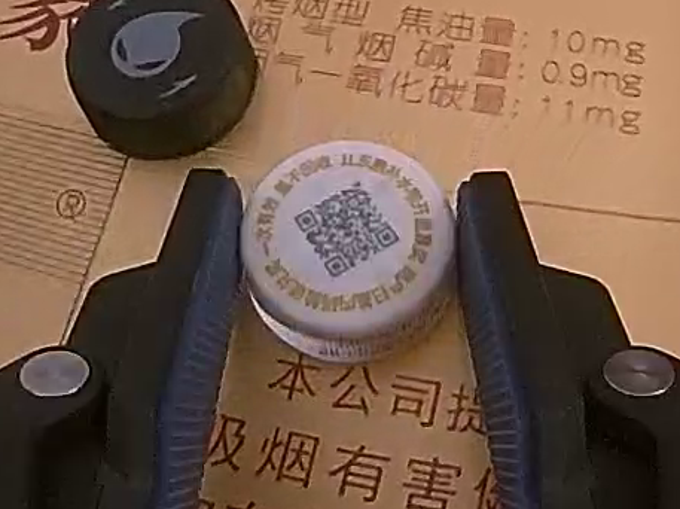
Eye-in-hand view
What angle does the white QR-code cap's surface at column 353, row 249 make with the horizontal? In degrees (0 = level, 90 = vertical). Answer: 7°.
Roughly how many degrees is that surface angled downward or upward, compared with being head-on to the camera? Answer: Up by 18°.
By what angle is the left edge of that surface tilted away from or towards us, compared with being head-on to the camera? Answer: Away by 8°.
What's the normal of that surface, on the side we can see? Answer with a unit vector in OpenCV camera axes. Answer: [-0.14, -0.30, -0.94]
